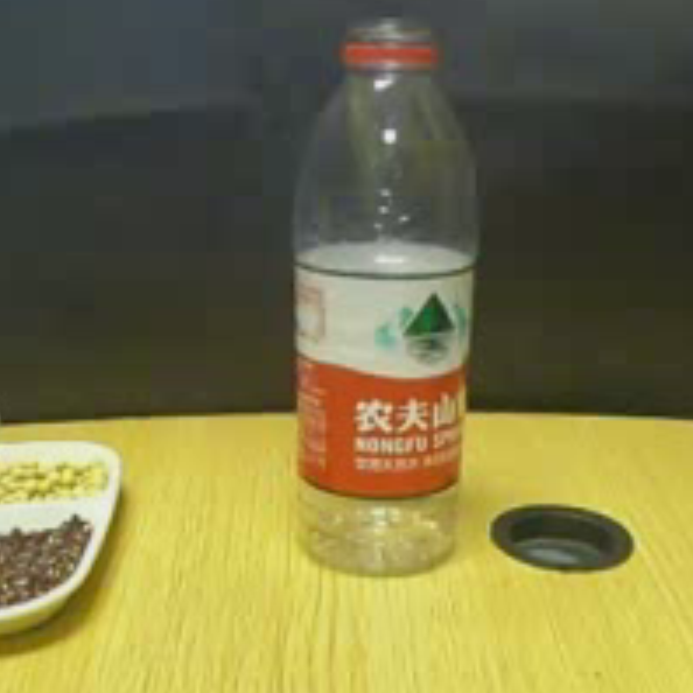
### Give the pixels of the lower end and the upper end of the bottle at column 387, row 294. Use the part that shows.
column 380, row 572 and column 388, row 22

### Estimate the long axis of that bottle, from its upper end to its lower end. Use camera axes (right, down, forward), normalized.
[-0.01, 1.00, 0.10]

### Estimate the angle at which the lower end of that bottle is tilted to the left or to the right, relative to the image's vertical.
to the left by 1 degree

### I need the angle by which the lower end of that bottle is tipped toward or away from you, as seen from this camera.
away from me by 3 degrees

